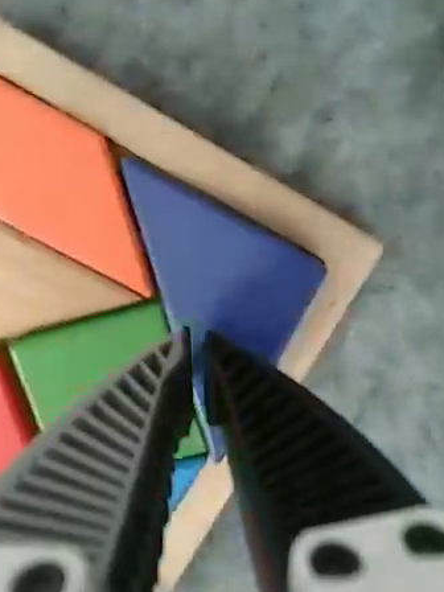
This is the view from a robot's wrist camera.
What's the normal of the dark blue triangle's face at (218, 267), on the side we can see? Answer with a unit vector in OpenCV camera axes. x=-0.05, y=0.23, z=-0.97
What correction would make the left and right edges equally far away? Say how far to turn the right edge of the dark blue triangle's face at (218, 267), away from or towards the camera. turn it away from the camera by 3°
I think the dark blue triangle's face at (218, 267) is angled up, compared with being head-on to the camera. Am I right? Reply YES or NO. NO
